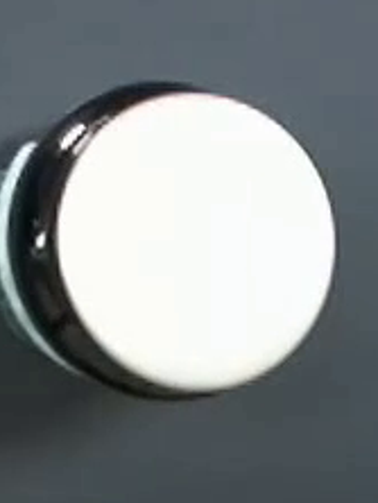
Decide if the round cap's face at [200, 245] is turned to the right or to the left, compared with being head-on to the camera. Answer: Right.
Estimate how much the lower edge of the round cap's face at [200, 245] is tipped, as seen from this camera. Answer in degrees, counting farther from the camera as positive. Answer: -2
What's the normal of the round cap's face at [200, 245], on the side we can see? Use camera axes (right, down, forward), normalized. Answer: (0.22, -0.03, -0.98)
